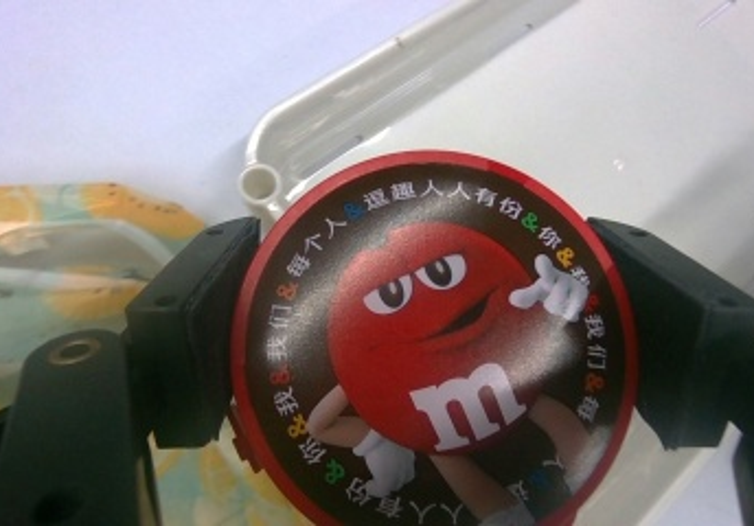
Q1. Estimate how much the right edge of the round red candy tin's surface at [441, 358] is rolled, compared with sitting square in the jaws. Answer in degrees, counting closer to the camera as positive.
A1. -2

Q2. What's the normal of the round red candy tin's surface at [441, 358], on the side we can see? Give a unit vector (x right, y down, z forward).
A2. x=0.02, y=-0.13, z=-0.99

